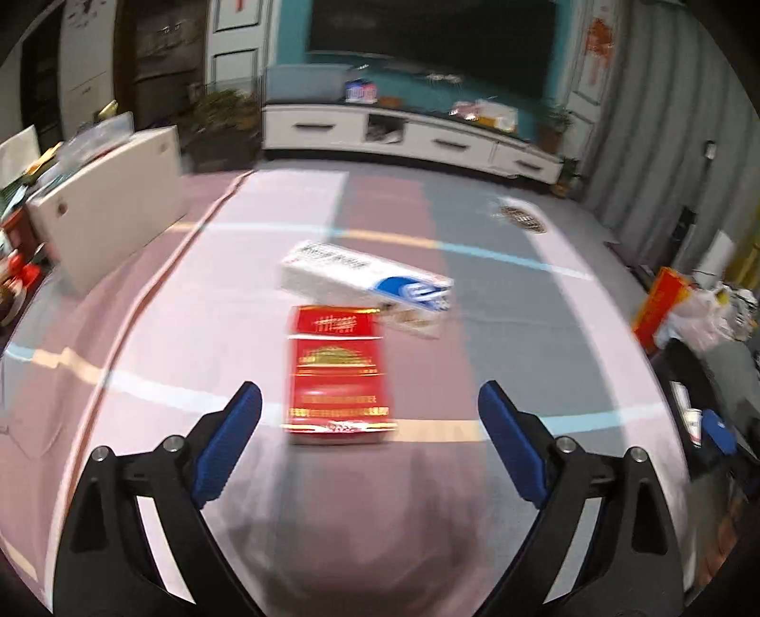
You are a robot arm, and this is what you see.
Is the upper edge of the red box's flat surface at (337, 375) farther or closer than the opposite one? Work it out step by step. Normal (right, down, forward): [0.14, -0.68, -0.72]
Result: farther
